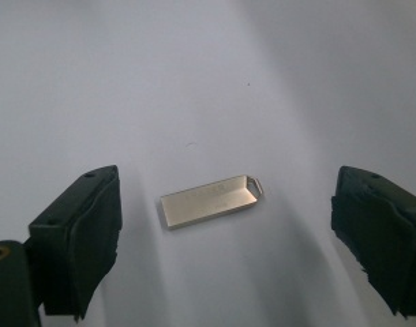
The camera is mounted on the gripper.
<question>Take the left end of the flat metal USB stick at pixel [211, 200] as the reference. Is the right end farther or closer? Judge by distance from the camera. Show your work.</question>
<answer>Ends: right [261, 186]; left [162, 214]
Axis, left to right (right, down, forward): [0.95, -0.25, 0.21]
Result: farther</answer>
